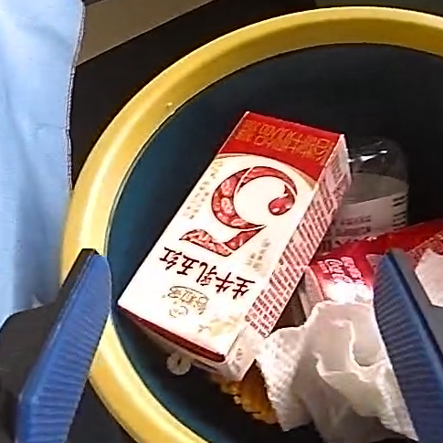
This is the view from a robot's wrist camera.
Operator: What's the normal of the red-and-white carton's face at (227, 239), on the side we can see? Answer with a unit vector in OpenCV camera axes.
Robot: [-0.22, -0.51, -0.83]
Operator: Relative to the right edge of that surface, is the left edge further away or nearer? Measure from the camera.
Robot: Further away
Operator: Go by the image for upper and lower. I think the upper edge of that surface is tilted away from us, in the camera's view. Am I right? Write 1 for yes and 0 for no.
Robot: 1
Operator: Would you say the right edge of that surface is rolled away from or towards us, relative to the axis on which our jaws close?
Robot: Towards us
